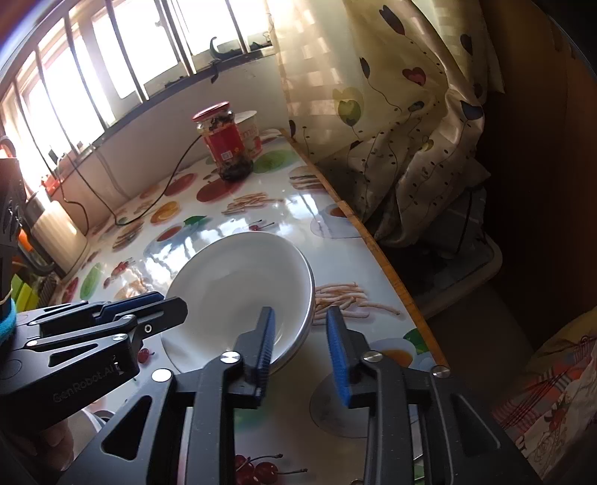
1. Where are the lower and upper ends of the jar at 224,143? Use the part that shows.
240,180 and 210,106
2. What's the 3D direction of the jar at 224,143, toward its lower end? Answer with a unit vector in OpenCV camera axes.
(0.23, 0.70, 0.68)
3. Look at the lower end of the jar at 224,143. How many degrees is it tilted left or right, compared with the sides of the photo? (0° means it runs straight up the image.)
22° right
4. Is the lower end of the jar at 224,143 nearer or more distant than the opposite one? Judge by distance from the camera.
more distant
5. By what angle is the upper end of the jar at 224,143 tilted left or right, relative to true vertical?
2° right
